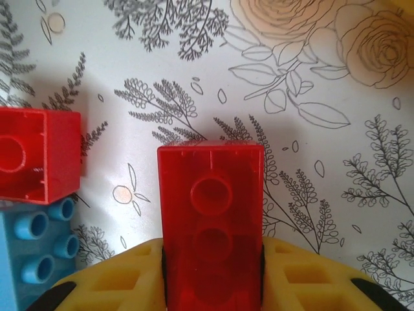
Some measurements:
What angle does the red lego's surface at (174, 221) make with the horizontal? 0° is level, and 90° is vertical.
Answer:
3 deg
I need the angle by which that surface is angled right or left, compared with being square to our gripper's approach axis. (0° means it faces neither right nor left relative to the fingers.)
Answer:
1 deg left
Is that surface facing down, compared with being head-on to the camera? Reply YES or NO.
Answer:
YES
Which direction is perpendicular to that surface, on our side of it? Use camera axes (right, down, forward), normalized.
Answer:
(-0.03, 0.15, -0.99)
